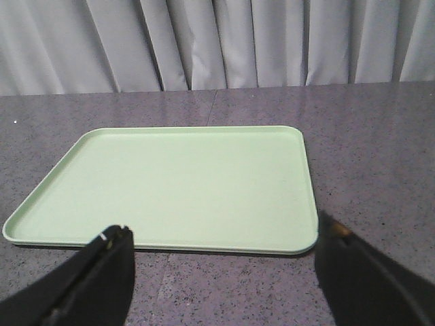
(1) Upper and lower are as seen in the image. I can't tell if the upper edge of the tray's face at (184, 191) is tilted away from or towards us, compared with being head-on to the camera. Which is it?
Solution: Away
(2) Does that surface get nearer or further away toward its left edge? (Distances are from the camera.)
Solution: Further away
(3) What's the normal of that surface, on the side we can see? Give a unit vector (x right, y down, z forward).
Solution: (-0.08, -0.82, -0.57)
